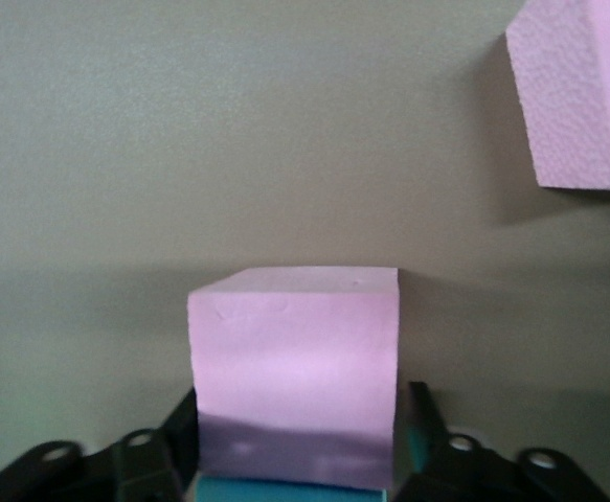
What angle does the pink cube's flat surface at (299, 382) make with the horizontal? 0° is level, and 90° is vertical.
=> 1 deg
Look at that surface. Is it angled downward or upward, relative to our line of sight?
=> down
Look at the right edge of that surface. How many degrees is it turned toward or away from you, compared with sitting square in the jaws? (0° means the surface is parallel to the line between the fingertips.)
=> 8 deg toward
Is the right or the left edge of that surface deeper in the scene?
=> left
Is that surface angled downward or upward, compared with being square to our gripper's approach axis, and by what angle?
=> 6 deg down
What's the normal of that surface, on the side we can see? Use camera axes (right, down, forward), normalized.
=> x=-0.21, y=0.18, z=-0.96
